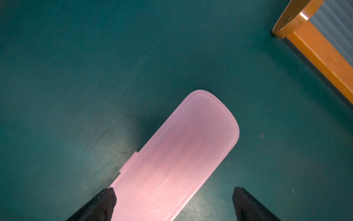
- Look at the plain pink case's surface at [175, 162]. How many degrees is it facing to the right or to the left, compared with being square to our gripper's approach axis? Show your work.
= Normal (right, down, forward): (0.13, -0.01, -0.99)
Fingers: (-0.02, -0.39, 0.92)
Result: to the right by 7°
